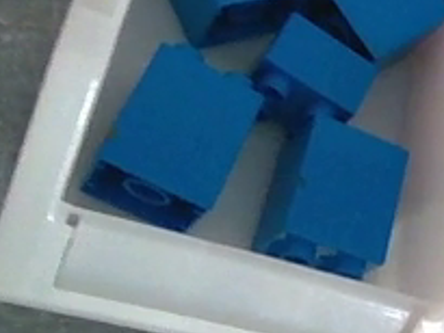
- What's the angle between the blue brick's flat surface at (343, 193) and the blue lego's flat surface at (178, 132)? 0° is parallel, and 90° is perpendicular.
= 1°.
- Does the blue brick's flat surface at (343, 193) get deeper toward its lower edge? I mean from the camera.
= No.
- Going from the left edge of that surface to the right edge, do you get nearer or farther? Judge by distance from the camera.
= Farther.
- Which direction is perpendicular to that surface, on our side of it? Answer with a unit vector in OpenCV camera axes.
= (0.26, -0.30, -0.92)
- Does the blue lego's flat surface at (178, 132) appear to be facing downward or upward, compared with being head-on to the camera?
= Up.
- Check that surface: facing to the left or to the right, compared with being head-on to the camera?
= Right.
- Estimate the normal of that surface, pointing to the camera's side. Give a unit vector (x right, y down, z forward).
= (0.27, -0.29, -0.92)
